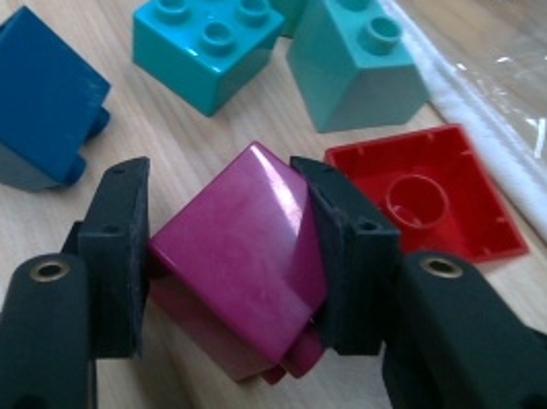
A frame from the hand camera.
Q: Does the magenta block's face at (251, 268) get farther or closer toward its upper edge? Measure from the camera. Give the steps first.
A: Normal (right, down, forward): (0.20, -0.43, -0.88)
Result: Farther.
